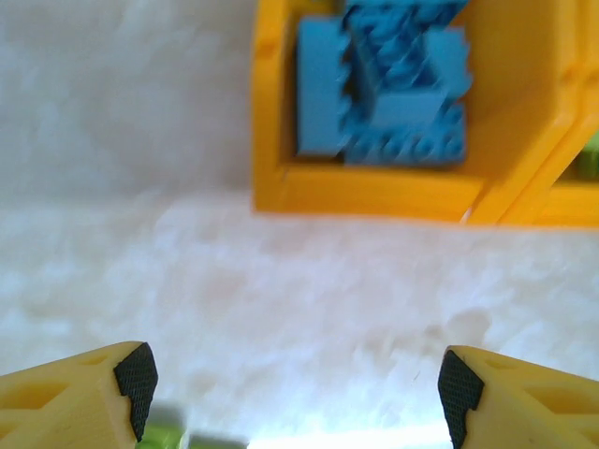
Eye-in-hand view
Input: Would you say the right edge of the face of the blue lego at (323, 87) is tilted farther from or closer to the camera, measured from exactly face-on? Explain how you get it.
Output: Normal (right, down, forward): (0.11, -0.03, -0.99)
Result: farther from the camera
